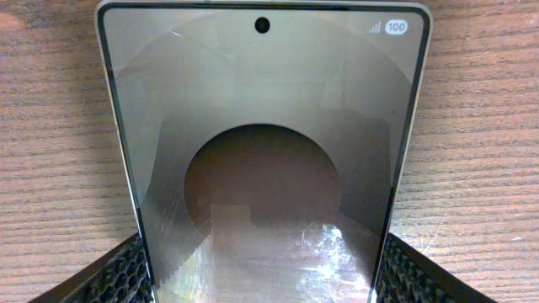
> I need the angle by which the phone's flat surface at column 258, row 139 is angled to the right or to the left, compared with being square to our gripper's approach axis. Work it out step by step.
Normal (right, down, forward): x=0.00, y=0.41, z=-0.91
Fingers: x=0.01, y=-0.44, z=0.90
Result: right by 1 deg
